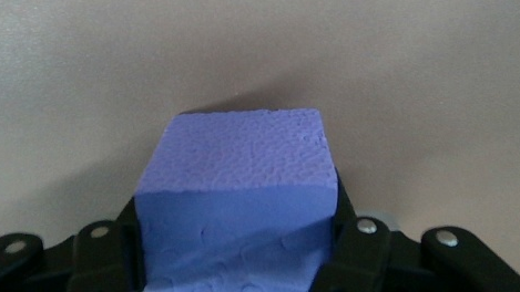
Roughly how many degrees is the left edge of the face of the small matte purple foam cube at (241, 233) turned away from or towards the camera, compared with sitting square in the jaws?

2° towards

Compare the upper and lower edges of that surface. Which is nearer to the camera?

upper

